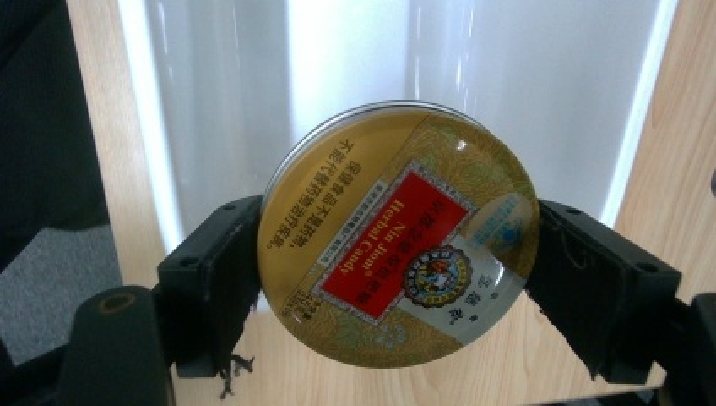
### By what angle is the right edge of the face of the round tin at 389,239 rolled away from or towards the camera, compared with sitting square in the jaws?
4° away

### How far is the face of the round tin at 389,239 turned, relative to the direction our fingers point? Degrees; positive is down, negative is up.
0

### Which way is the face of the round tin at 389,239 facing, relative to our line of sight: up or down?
down

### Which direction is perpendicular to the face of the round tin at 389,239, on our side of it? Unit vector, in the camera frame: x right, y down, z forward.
[0.07, 0.31, -0.95]

